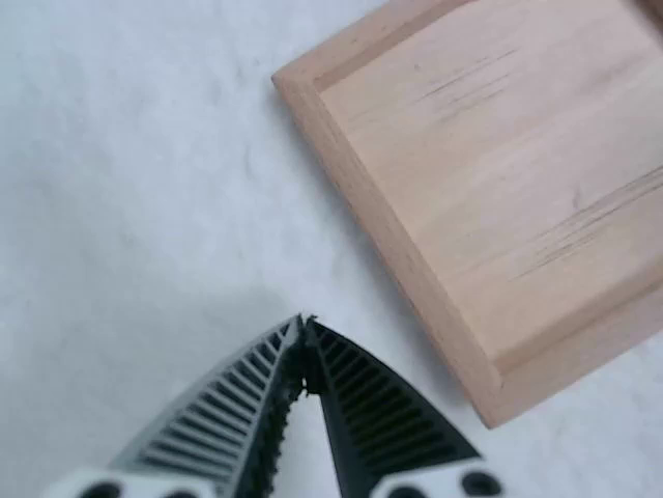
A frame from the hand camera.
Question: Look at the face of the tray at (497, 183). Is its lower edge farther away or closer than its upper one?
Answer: Closer.

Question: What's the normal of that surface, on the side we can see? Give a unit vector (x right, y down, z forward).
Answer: [-0.06, -0.15, -0.99]

